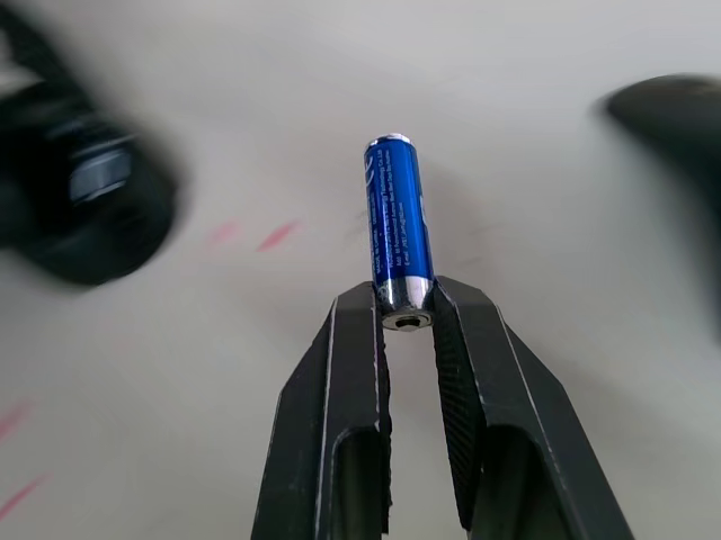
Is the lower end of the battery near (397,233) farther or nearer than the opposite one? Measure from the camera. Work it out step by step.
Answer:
Ends: lower (407,330); upper (387,134)
Axis, upper to lower (right, down, forward): (0.04, 0.87, -0.50)
Result: nearer
